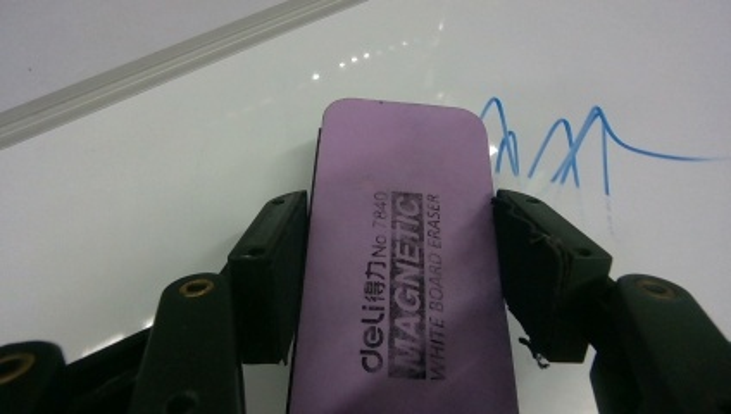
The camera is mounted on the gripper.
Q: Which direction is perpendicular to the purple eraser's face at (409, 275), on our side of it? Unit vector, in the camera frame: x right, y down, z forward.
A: [0.06, -0.42, -0.90]
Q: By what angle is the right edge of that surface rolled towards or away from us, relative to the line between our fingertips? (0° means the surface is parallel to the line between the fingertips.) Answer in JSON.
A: {"direction": "away", "degrees": 4}
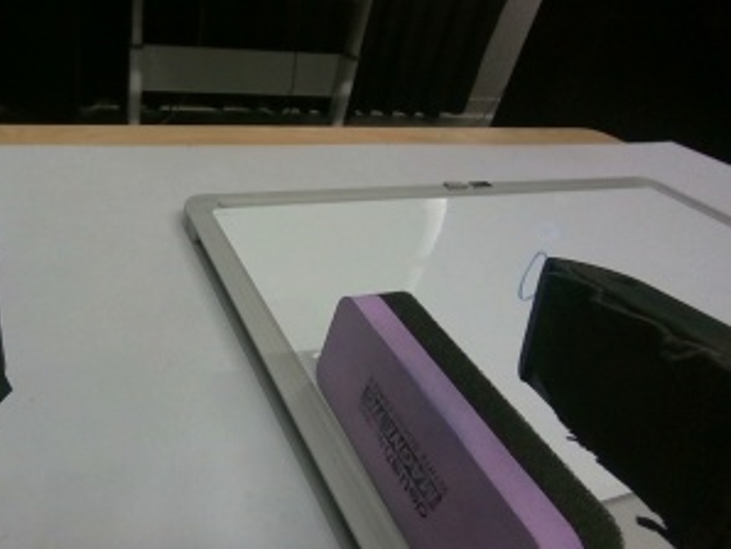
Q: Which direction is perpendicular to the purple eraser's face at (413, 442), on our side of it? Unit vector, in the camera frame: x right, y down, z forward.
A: [-0.83, 0.01, -0.56]
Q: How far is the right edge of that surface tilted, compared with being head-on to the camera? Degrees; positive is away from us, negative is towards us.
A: -53
